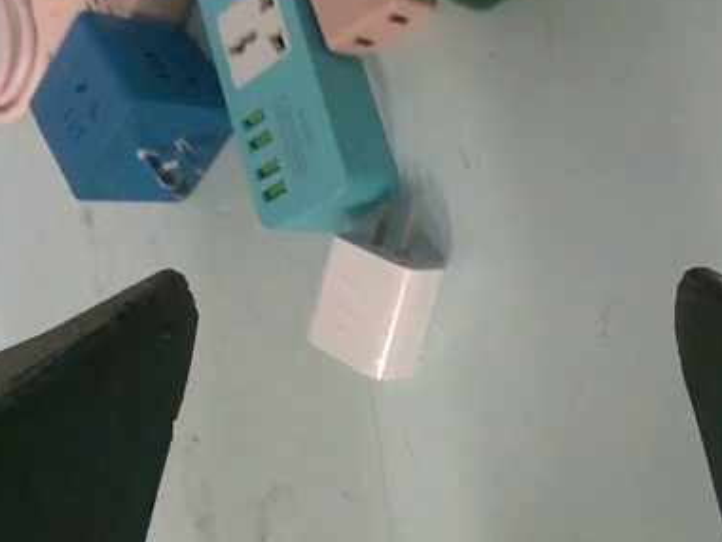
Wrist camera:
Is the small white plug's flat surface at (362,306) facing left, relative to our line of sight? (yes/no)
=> yes
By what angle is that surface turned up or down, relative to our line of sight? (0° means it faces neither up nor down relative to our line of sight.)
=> 7 degrees down
